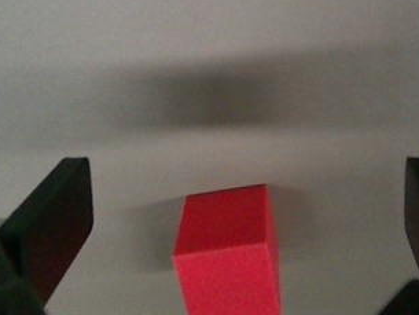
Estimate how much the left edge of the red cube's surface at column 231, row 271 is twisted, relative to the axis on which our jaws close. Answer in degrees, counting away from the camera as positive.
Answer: -1
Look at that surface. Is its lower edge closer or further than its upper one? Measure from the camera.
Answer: Further
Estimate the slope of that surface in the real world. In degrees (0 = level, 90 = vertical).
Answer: 3°
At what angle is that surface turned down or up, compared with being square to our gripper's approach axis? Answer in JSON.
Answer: {"direction": "down", "degrees": 7}
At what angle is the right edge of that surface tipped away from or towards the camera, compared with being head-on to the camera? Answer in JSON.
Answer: {"direction": "towards", "degrees": 4}
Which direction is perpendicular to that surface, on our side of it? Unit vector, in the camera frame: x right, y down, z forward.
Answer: (-0.10, 0.49, -0.86)
